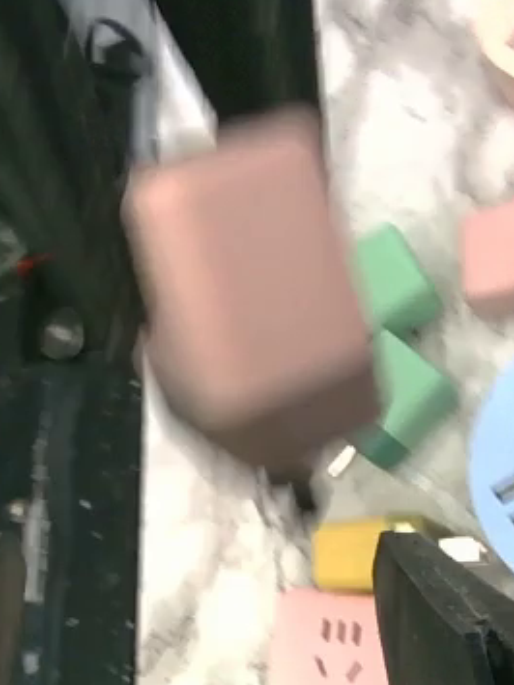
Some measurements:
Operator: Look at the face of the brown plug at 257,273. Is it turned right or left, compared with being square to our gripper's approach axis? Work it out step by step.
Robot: Normal (right, down, forward): [0.33, 0.05, -0.94]
Fingers: [-0.03, -0.69, 0.73]
Result: Right.
